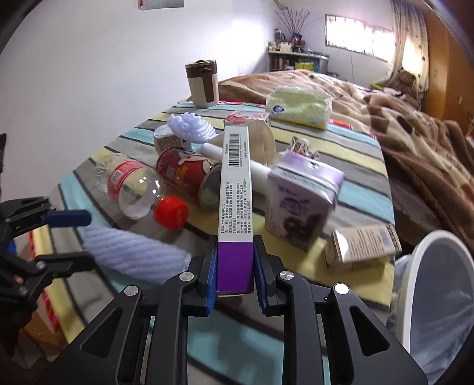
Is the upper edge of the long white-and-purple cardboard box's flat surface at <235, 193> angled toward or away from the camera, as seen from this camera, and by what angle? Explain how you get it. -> Normal (right, down, forward): x=0.06, y=-0.48, z=-0.87
Result: Away by 29 degrees.
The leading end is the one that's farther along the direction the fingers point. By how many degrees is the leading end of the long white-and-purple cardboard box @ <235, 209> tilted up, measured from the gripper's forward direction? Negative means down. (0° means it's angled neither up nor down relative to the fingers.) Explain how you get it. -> Ends: upper <235, 123>; lower <235, 294>
Axis, lower to upper (right, down, forward): x=0.00, y=-0.88, z=0.47
Fingers: x=-0.02, y=-0.23, z=0.97
Result: 49
